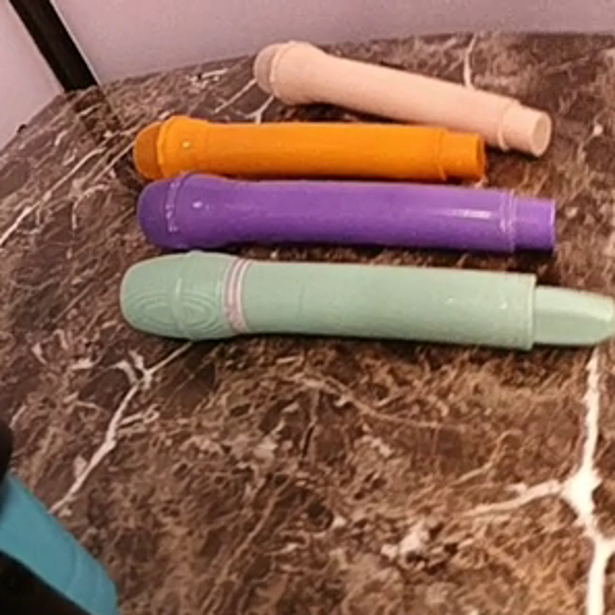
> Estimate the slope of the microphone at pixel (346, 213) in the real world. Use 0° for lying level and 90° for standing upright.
3 degrees
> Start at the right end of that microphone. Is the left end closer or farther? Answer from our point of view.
farther
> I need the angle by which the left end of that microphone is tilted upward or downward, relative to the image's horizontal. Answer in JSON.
{"direction": "up", "degrees": 1}
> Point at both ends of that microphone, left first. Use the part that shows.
(138, 218) and (554, 225)
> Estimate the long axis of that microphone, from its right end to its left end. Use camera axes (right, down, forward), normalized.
x=-0.92, y=-0.05, z=0.38
